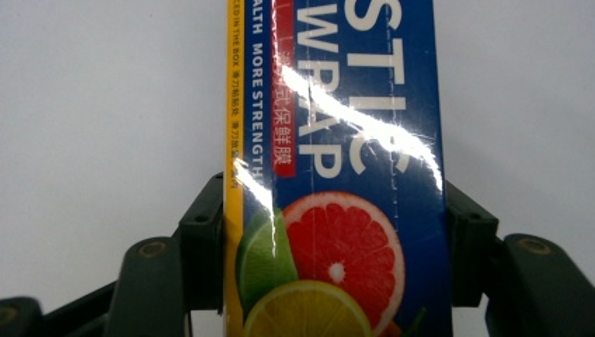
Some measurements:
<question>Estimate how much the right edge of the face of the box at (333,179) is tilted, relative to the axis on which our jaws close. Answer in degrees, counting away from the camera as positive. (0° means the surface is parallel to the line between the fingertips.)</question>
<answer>1</answer>
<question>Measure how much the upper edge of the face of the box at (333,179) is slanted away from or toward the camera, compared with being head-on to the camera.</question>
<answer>away by 4°</answer>
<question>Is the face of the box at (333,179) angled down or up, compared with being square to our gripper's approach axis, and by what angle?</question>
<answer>up by 24°</answer>
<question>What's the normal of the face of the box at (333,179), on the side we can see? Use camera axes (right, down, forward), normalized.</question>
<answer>x=0.03, y=-0.11, z=-0.99</answer>
